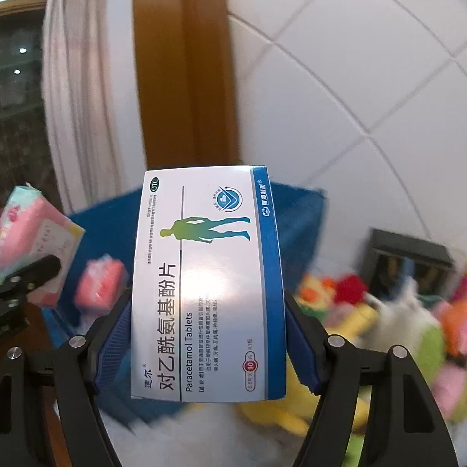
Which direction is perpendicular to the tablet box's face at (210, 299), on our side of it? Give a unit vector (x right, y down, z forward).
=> (0.01, -0.39, -0.92)
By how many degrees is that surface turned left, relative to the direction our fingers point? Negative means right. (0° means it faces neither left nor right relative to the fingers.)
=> 7
